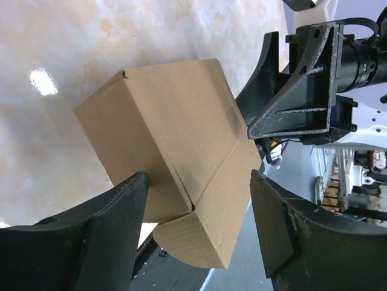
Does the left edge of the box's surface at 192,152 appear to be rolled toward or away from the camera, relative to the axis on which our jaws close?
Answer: toward
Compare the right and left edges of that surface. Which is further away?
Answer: right
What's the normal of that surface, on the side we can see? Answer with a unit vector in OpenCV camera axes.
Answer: [0.80, -0.31, -0.52]
